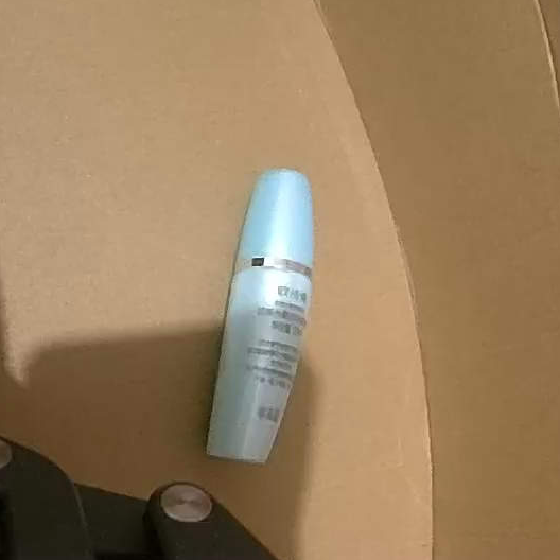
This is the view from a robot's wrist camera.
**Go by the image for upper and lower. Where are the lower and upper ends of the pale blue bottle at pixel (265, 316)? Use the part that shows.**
(234, 461) and (282, 169)

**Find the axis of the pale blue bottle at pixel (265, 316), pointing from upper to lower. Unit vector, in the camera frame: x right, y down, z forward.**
x=-0.12, y=0.96, z=-0.26

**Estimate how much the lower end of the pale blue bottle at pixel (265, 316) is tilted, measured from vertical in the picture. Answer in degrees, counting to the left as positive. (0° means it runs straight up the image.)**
9

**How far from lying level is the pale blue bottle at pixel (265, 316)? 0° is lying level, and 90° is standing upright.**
3 degrees

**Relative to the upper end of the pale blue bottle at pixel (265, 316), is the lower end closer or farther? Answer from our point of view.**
closer

